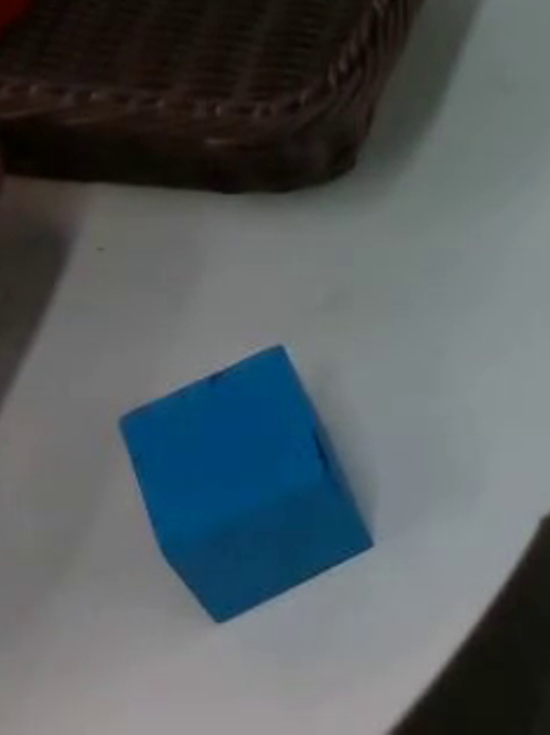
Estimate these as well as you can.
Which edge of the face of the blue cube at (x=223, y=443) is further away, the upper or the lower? upper
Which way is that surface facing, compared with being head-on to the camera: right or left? left
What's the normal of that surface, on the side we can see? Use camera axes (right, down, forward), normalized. x=-0.28, y=-0.53, z=-0.80
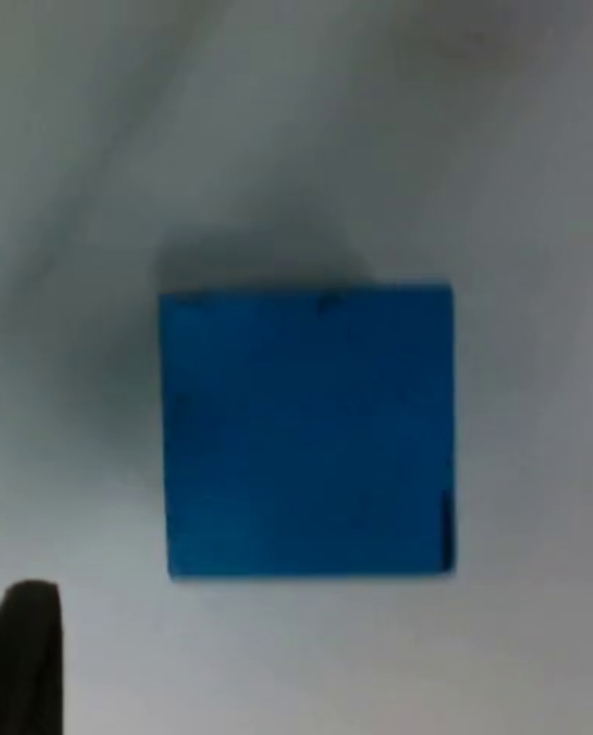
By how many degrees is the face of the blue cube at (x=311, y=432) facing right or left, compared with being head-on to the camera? right by 9°
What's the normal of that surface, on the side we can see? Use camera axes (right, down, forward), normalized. x=0.14, y=0.03, z=-0.99
